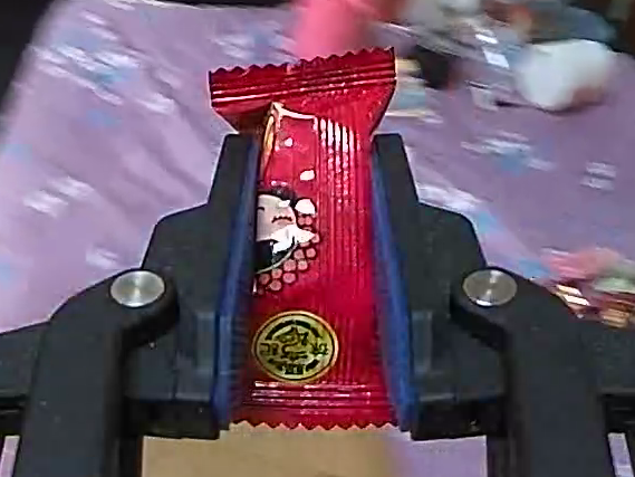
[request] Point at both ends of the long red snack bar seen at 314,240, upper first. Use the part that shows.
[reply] 318,50 and 310,427
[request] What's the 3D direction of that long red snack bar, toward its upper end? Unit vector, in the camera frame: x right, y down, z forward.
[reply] x=0.02, y=-0.92, z=0.39
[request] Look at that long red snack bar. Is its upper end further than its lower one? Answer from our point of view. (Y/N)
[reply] Y
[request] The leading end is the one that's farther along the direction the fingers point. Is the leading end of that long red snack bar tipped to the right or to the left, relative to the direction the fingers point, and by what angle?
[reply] right by 2 degrees
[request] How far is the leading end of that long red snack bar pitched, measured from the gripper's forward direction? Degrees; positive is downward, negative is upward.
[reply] -30
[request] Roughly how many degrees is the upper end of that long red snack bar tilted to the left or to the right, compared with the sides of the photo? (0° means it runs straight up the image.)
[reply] right by 1 degree
